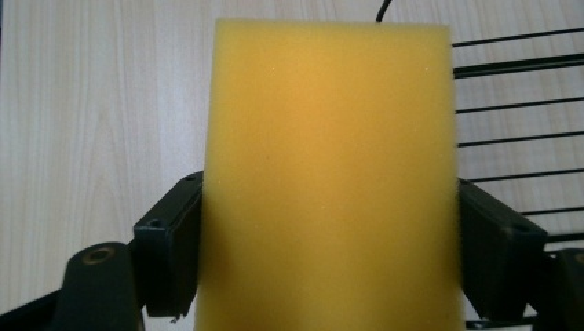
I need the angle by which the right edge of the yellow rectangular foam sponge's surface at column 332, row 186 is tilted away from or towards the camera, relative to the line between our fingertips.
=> 1° towards
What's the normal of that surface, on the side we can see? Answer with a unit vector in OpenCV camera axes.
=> x=-0.01, y=-0.07, z=-1.00
